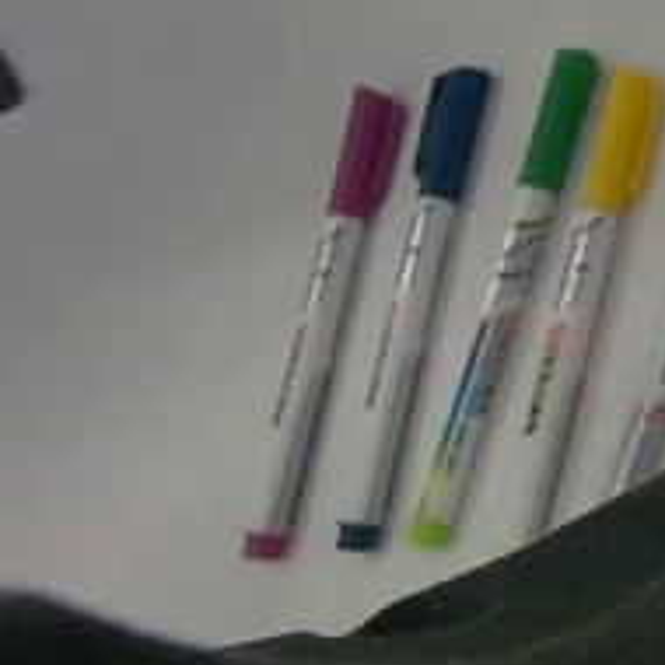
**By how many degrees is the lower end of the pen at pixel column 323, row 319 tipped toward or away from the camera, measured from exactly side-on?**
Toward the camera by 7 degrees.

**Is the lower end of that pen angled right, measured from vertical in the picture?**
No.

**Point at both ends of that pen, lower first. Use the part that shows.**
column 264, row 559 and column 380, row 91

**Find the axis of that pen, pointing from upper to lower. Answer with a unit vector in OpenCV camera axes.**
(-0.19, 0.97, -0.11)

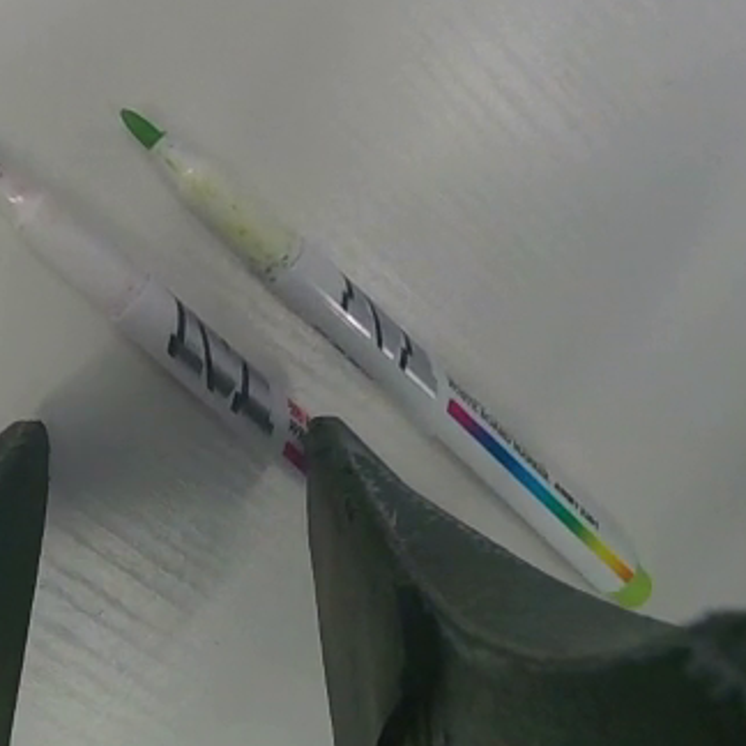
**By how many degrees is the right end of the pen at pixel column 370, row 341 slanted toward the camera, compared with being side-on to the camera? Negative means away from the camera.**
-27

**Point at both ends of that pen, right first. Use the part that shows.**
column 649, row 596 and column 121, row 113

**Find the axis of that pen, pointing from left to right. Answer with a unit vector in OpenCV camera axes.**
(0.67, 0.61, 0.42)

